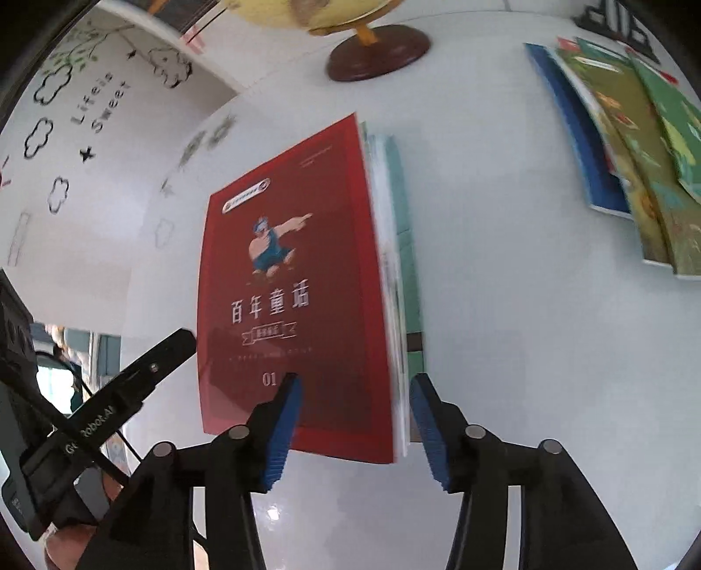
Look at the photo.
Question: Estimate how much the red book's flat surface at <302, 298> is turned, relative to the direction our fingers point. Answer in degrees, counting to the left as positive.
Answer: 29

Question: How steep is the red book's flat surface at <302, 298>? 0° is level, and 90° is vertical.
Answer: 0 deg.

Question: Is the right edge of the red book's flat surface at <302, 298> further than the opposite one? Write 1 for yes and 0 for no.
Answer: 0

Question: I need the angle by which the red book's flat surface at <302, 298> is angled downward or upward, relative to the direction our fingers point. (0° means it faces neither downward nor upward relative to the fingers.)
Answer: Up by 25 deg.

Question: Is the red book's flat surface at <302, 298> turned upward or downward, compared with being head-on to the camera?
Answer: Up.

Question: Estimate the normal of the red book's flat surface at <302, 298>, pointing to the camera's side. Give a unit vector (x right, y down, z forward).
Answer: [-0.46, -0.24, -0.85]

